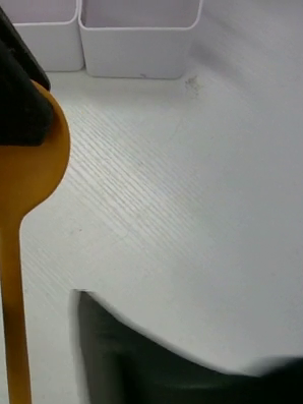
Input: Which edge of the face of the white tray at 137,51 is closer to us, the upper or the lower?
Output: upper
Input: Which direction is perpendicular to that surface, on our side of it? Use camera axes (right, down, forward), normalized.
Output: x=-0.11, y=0.96, z=-0.27
